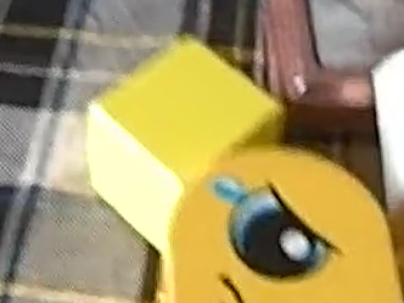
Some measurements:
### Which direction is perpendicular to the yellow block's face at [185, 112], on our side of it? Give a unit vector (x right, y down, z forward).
(0.07, -0.56, -0.83)

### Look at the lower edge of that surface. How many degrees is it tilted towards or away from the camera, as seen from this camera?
towards the camera by 37 deg

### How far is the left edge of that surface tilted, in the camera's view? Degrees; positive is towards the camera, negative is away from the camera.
4

